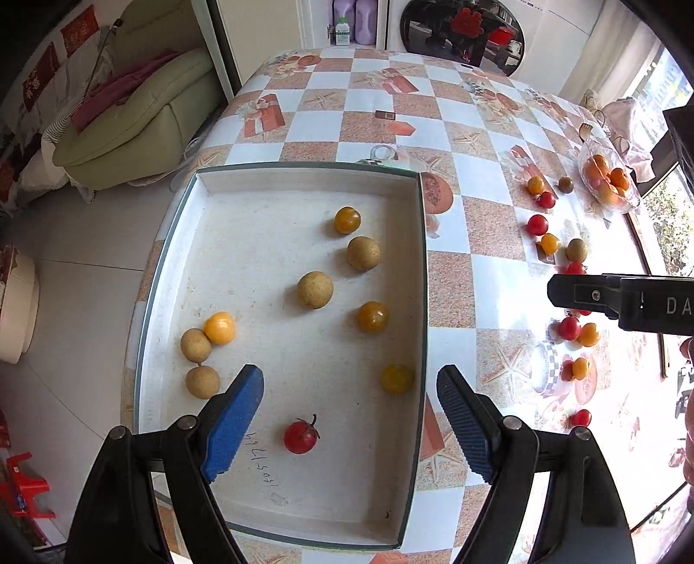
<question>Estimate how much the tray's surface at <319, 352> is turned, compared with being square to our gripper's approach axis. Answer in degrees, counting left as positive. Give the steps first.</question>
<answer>Normal (right, down, forward): x=-0.01, y=-0.34, z=-0.94
Fingers: x=0.00, y=-0.21, z=0.98
Result: 1</answer>
